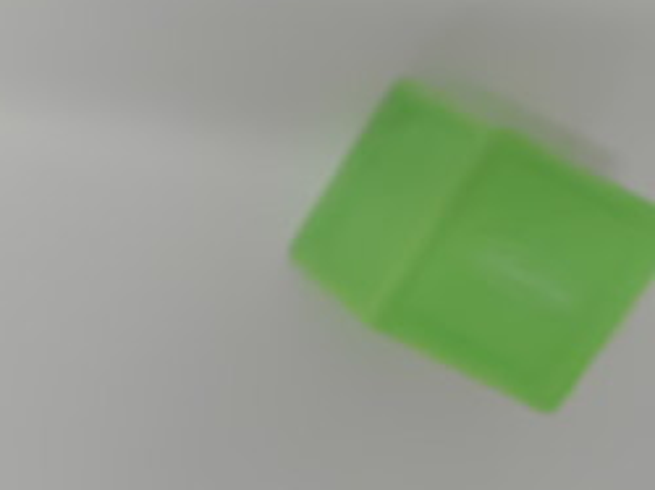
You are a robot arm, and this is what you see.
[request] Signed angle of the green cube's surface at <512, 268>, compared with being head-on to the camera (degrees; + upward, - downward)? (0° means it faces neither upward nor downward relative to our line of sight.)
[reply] -17
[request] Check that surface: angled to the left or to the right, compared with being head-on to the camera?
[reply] right
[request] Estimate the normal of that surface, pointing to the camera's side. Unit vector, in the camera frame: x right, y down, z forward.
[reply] (0.35, 0.24, -0.91)
